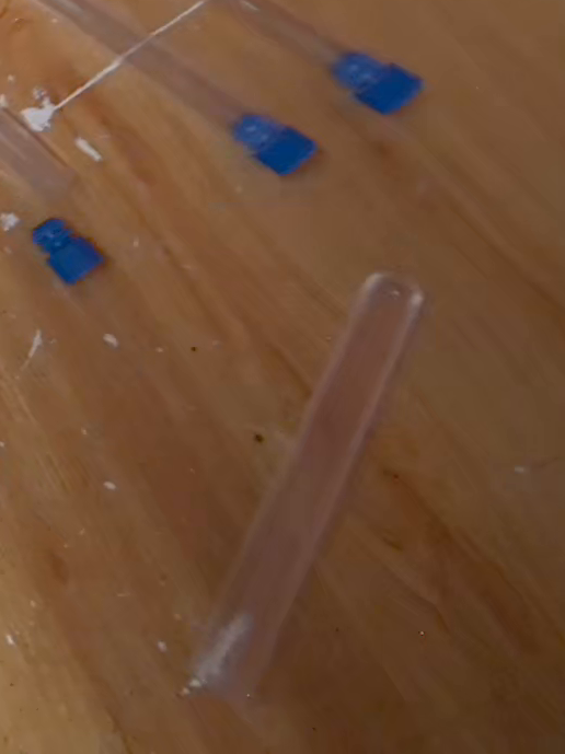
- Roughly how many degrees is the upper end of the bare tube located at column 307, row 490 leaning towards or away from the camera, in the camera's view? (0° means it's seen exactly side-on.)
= 14° away
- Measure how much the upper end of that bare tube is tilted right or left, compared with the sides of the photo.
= 24° right
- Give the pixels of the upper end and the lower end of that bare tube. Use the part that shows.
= column 403, row 279 and column 211, row 702
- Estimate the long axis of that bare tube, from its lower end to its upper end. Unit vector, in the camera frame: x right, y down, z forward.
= (0.40, -0.86, 0.31)
